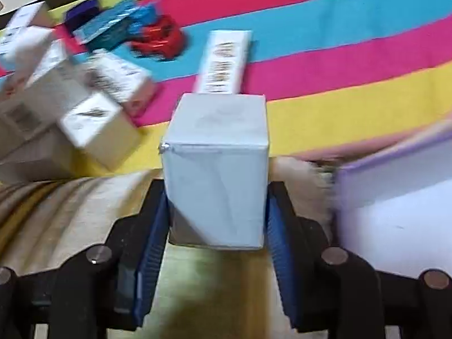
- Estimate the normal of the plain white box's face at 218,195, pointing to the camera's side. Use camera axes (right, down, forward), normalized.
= [-0.03, 0.50, -0.86]
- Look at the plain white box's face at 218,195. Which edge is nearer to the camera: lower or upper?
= Upper.
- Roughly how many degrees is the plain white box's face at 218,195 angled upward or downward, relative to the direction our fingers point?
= Down by 4 deg.
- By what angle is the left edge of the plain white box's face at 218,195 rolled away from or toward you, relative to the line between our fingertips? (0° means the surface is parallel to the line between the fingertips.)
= Away by 3 deg.
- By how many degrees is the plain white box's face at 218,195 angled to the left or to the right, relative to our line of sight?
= Left by 3 deg.
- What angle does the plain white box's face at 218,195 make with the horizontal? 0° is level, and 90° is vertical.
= 55 deg.
